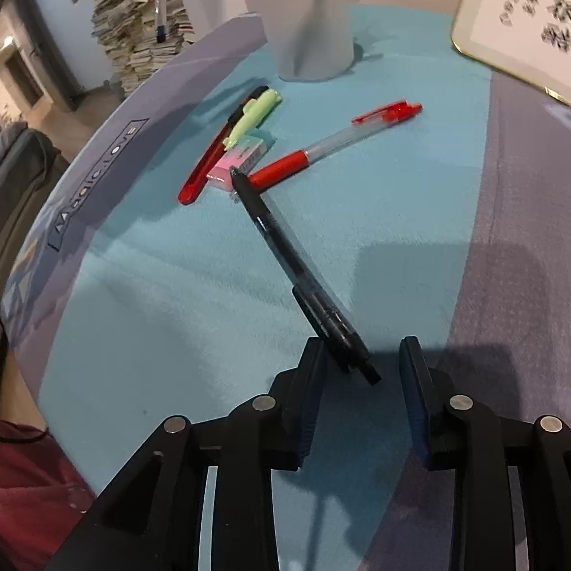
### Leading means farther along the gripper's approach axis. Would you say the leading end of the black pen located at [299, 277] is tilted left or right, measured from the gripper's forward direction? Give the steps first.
Ends: upper [232, 166]; lower [373, 385]
Axis, lower to upper (right, down, forward): [-0.46, -0.74, 0.49]
Fingers: [0.25, -0.31, 0.92]
Result: left

